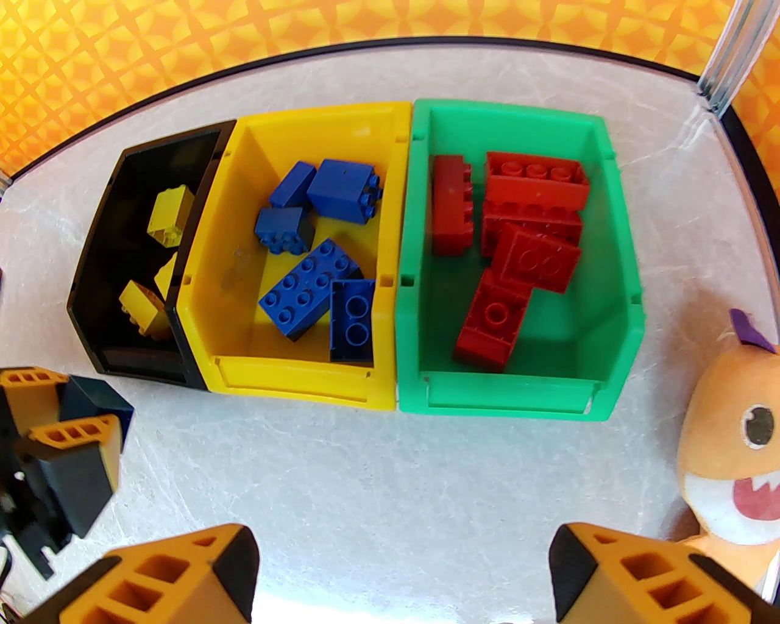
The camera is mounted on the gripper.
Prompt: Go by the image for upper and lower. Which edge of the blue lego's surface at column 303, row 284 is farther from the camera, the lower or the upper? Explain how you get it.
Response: Normal (right, down, forward): [-0.11, -0.28, -0.95]
Result: The upper edge.

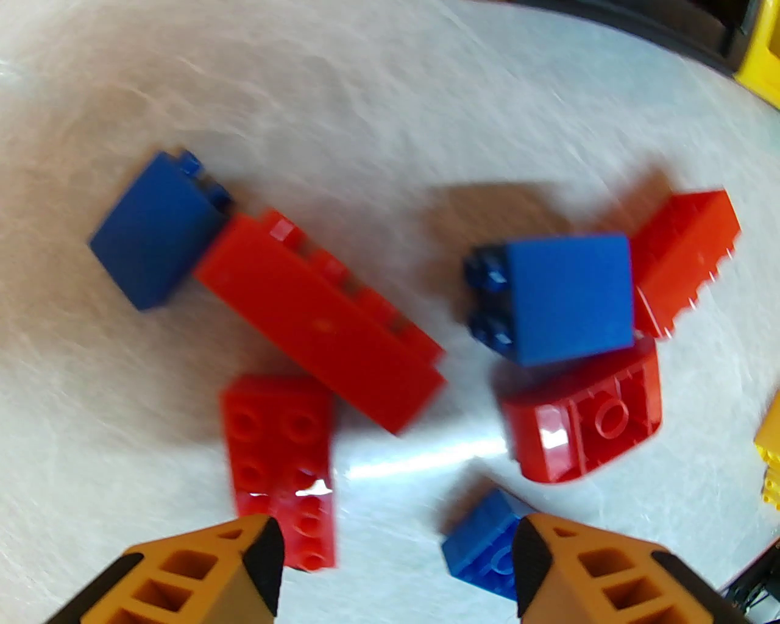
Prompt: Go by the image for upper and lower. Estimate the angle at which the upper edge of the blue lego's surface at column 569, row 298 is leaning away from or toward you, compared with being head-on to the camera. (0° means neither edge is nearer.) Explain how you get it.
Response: Normal (right, down, forward): [0.09, 0.12, -0.99]
Result: Toward me by 6 deg.

